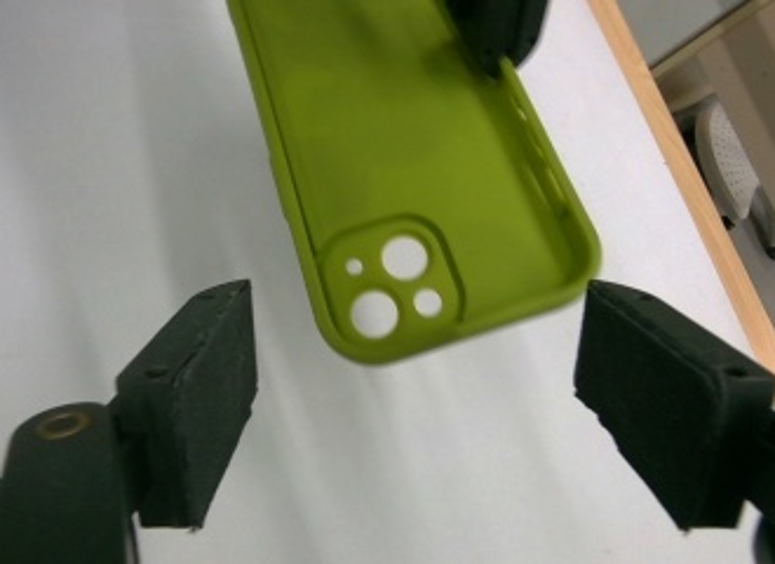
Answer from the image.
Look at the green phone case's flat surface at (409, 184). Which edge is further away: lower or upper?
The upper edge.
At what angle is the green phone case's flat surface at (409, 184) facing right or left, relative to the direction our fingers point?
1 degree left.
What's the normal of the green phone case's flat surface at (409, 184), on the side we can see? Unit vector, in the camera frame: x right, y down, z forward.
(0.02, -0.33, -0.94)
